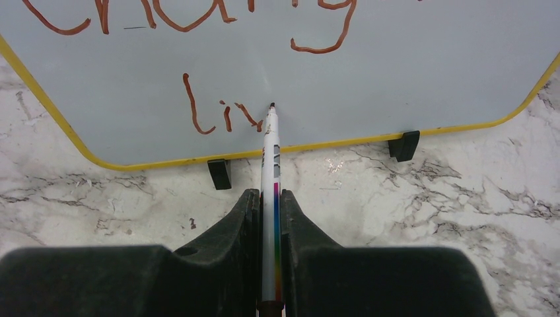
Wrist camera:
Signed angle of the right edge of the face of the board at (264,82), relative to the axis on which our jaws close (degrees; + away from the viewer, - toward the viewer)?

8

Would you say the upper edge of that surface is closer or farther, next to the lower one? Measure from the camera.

closer

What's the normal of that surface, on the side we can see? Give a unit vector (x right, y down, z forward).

x=0.14, y=0.72, z=-0.69

